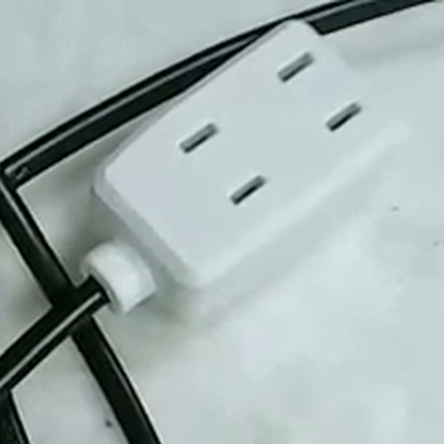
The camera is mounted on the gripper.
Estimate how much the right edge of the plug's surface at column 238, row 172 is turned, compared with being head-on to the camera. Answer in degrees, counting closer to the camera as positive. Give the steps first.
Normal (right, down, forward): (0.08, -0.47, -0.88)
Result: -6

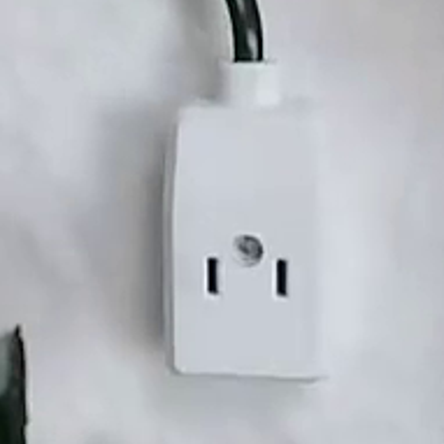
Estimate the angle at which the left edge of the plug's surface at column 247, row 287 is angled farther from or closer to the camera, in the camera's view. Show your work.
Normal (right, down, forward): (-0.04, 0.19, -0.98)
Result: Farther by 1°

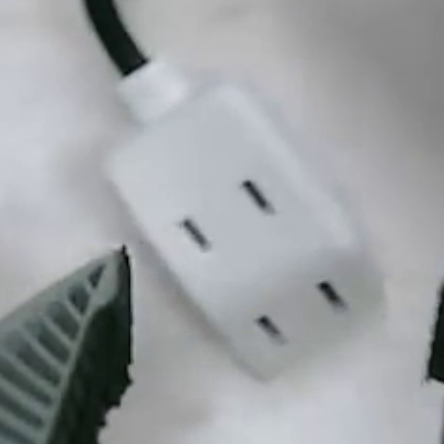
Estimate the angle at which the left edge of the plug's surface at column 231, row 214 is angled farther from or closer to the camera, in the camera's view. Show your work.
Normal (right, down, forward): (-0.02, 0.38, -0.92)
Result: 0°

